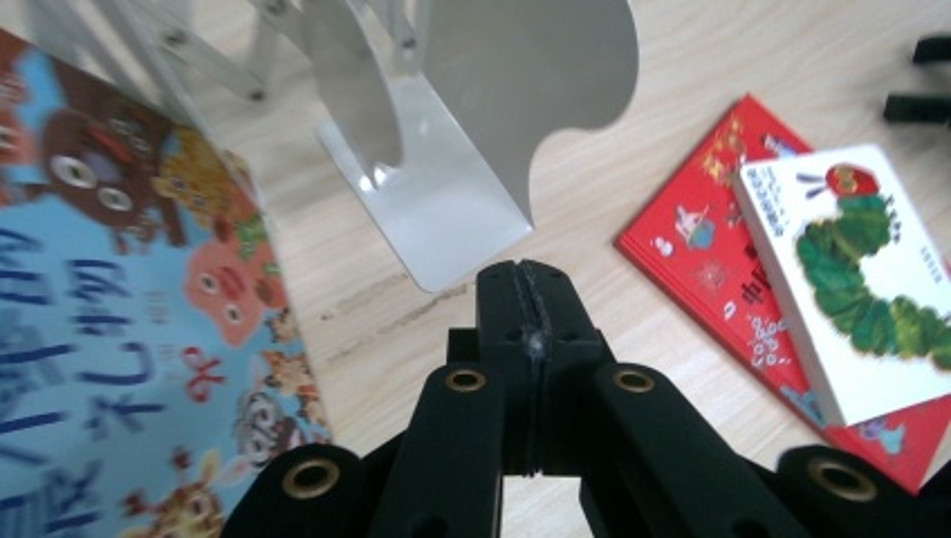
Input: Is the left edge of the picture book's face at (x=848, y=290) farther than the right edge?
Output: No
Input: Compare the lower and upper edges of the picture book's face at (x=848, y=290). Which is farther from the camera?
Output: Upper
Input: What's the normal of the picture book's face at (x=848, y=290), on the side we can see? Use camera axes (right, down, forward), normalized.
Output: (0.14, -0.30, -0.94)
